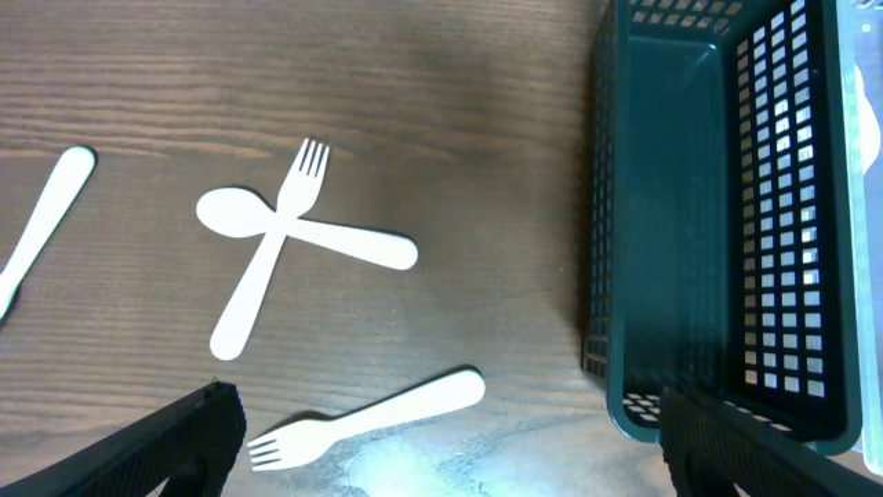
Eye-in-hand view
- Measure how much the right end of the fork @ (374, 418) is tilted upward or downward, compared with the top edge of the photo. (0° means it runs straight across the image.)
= upward by 18°
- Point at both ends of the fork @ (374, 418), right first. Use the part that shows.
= (483, 381) and (250, 459)
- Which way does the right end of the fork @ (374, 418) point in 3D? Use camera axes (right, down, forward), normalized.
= [0.95, -0.30, 0.07]
